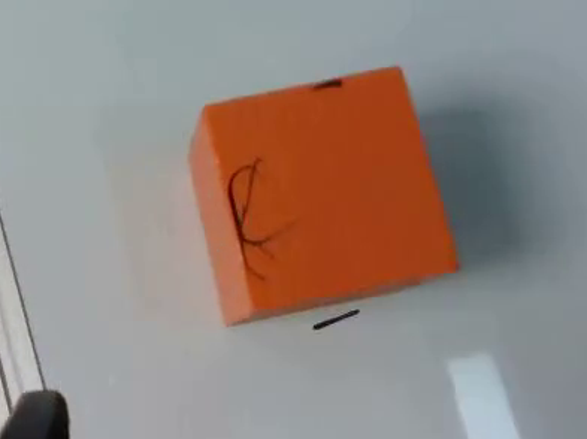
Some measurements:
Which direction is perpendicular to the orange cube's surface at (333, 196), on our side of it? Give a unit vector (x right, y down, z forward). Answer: [0.19, -0.17, -0.97]
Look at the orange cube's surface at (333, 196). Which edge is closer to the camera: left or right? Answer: left
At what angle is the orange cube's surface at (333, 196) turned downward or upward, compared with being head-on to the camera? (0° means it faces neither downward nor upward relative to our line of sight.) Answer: 12 deg up
